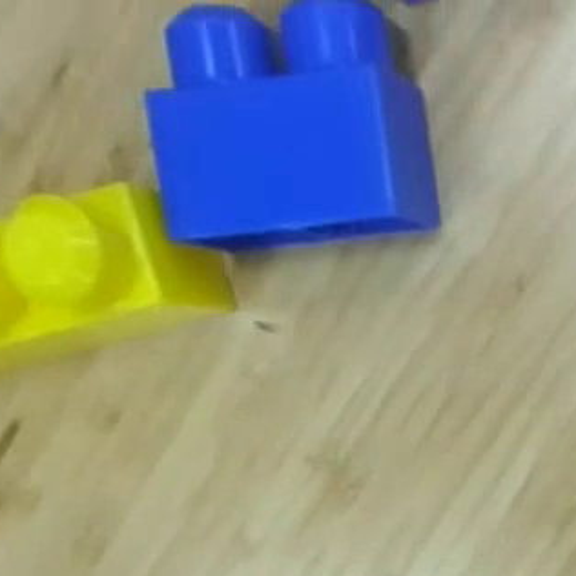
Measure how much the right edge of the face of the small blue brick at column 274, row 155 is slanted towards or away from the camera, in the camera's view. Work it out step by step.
Normal (right, down, forward): x=-0.45, y=-0.04, z=-0.89
Result: Towards by 27°.
